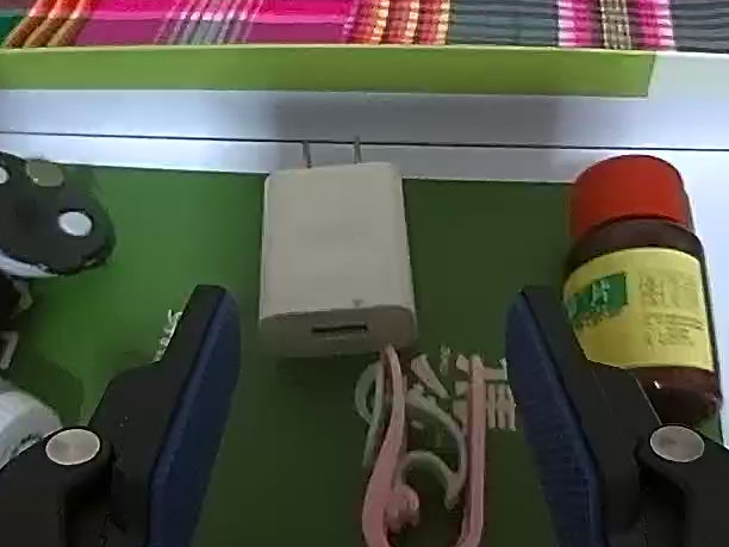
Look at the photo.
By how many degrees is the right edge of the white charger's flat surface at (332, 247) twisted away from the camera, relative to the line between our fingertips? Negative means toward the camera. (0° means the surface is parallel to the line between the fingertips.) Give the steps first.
Normal (right, down, forward): x=-0.10, y=-0.53, z=-0.84
Line between the fingertips: x=1.00, y=0.00, z=0.00
Result: -6
